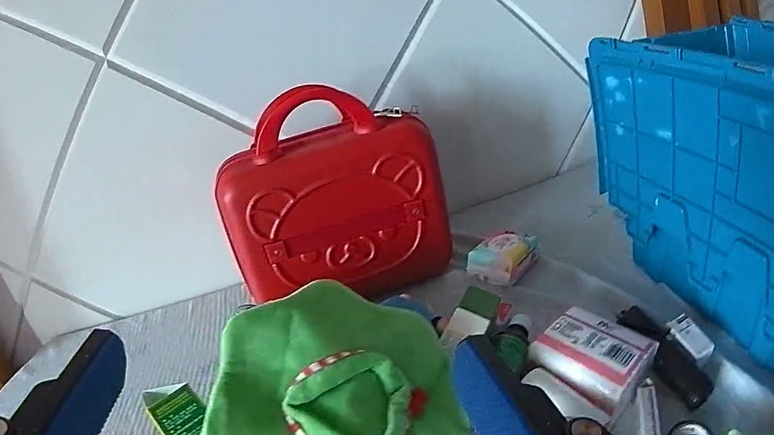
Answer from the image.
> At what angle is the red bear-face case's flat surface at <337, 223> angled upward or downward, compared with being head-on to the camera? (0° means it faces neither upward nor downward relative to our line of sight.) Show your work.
Normal (right, down, forward): (0.26, 0.32, -0.91)
Result: Down by 20 deg
